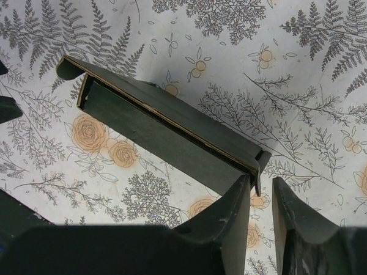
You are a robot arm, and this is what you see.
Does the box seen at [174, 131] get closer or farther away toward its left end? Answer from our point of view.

farther away

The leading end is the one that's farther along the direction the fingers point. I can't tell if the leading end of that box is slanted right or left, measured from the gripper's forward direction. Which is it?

left

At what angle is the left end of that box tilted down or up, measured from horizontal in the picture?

up by 28°

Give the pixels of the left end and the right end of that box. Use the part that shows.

[55, 67] and [267, 181]

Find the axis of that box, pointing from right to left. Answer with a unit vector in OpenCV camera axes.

[-0.85, -0.47, 0.24]

